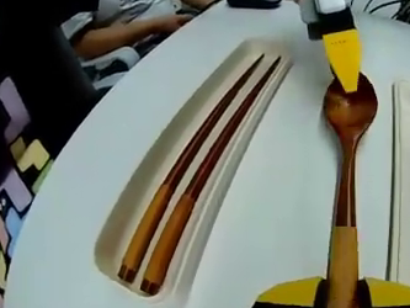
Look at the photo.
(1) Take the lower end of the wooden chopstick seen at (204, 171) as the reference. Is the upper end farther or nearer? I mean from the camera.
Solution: farther
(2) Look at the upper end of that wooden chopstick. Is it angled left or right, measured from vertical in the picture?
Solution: right
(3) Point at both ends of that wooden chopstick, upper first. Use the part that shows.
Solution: (281, 59) and (147, 293)
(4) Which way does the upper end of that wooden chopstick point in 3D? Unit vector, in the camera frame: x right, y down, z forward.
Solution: [0.47, -0.70, 0.54]
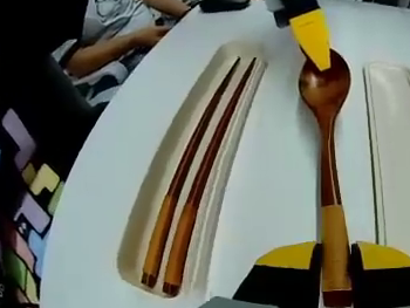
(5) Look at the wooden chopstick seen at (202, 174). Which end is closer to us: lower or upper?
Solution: the lower end
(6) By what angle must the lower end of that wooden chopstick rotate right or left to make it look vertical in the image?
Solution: turn it 20 deg right
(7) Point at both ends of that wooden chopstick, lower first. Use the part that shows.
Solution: (169, 295) and (256, 59)
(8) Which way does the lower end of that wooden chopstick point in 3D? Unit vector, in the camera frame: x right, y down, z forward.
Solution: [-0.35, 0.78, -0.52]
